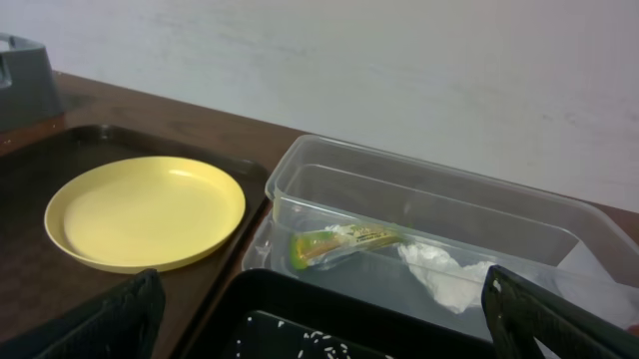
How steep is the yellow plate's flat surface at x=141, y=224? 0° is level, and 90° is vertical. 2°
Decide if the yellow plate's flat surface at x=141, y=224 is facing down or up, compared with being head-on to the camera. Up
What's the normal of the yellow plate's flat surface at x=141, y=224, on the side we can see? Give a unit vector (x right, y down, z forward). [0.18, -0.83, -0.52]
